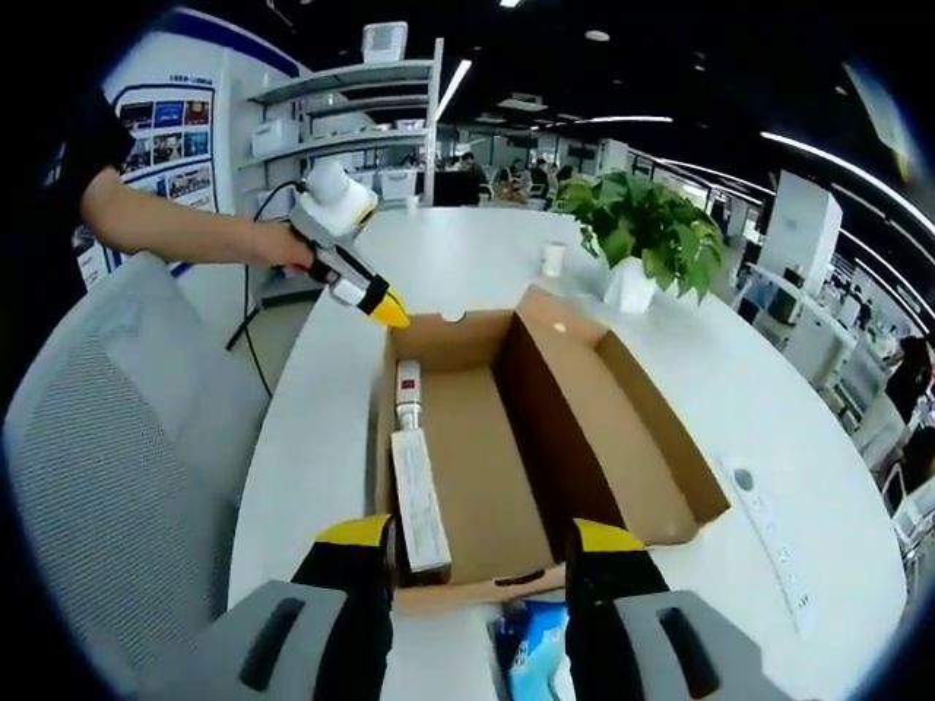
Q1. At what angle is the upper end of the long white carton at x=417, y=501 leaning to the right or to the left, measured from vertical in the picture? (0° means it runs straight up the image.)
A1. 11° to the left.

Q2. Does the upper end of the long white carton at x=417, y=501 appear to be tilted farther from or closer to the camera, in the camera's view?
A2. Farther from the camera.

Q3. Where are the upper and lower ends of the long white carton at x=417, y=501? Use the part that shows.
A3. x=405, y=427 and x=433, y=573

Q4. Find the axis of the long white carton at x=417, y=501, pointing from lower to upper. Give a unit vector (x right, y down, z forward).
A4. [-0.24, -0.54, 0.81]

